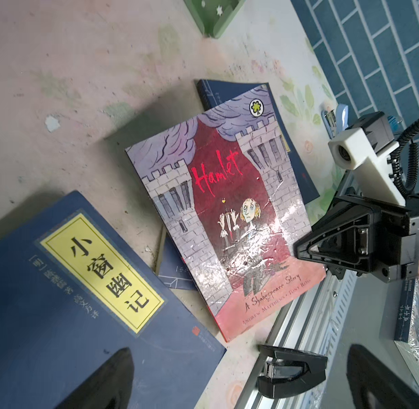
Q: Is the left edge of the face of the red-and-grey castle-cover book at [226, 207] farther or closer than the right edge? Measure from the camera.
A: closer
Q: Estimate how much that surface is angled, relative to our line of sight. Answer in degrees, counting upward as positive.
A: -6
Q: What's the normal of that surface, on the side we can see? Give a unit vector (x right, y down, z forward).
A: x=0.21, y=0.09, z=-0.97
